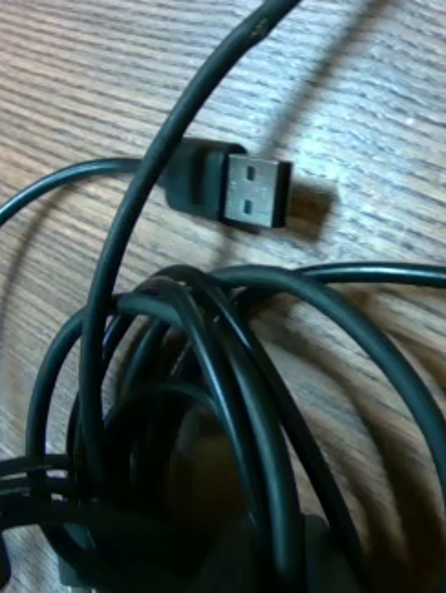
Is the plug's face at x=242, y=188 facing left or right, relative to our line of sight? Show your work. Normal (right, down, forward): (-0.59, 0.16, -0.79)
Result: Left.
